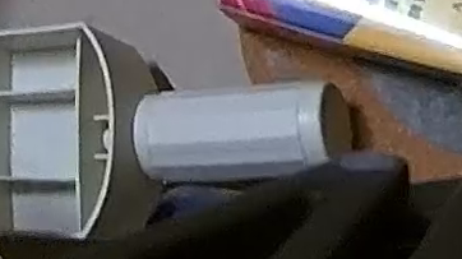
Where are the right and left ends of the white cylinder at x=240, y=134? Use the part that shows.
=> x=348, y=125 and x=133, y=140
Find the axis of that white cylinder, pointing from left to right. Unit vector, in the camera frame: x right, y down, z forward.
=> (0.89, -0.09, -0.45)
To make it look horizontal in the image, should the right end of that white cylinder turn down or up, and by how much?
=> turn it down by 4°
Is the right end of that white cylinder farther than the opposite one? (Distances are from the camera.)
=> no
